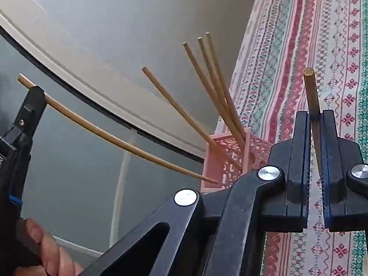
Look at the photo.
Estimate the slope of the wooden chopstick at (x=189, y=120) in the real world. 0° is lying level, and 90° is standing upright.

61 degrees

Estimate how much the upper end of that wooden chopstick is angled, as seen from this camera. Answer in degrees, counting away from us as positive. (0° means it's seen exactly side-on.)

-6

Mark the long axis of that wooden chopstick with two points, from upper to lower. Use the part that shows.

(x=143, y=67) and (x=240, y=168)

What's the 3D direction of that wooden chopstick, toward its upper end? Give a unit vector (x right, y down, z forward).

x=-0.71, y=-0.69, z=-0.13

